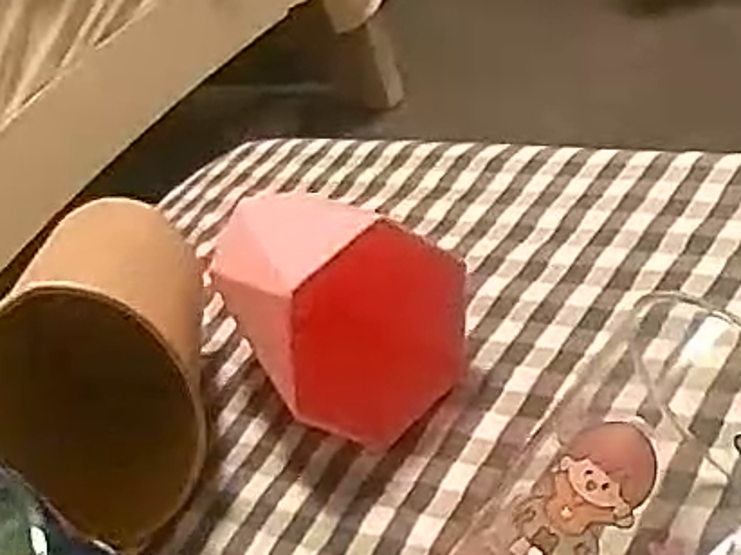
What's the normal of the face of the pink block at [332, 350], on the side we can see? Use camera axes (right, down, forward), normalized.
(0.41, 0.24, -0.88)
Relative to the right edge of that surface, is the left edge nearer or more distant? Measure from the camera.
nearer
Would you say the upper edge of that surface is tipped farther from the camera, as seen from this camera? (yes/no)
no
